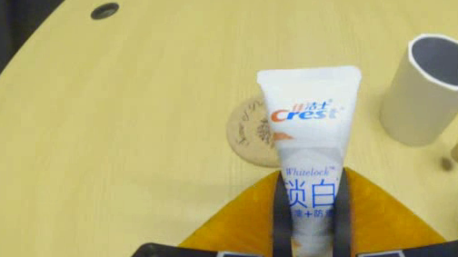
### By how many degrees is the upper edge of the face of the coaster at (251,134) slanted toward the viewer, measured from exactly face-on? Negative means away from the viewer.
-30

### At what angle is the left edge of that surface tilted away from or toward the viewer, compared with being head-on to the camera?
Away by 5 degrees.

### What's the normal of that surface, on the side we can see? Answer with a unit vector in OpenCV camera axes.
x=-0.14, y=-0.52, z=-0.85

